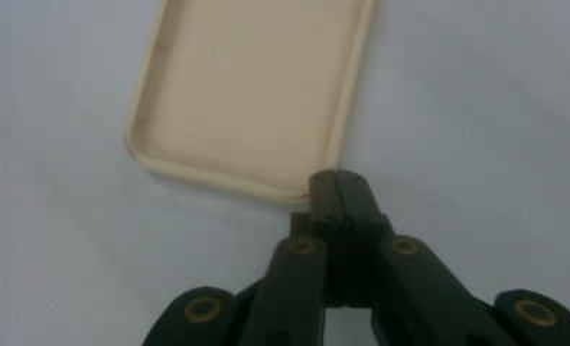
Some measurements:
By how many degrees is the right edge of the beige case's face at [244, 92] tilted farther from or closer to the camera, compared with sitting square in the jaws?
6 deg closer
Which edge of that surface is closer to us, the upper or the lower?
lower
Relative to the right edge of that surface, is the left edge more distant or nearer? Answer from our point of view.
more distant
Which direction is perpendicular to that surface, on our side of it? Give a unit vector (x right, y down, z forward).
(-0.16, -0.08, -0.98)
